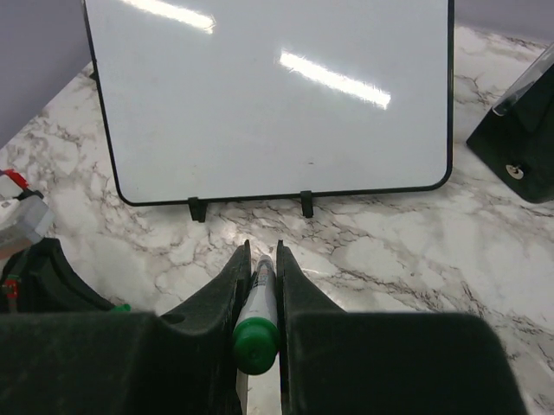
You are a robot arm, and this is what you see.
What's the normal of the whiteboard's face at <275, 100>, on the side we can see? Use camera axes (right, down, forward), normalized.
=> x=-0.20, y=0.23, z=-0.95
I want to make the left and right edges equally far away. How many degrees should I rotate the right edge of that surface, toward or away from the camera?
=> Turn it away from the camera by 12 deg.
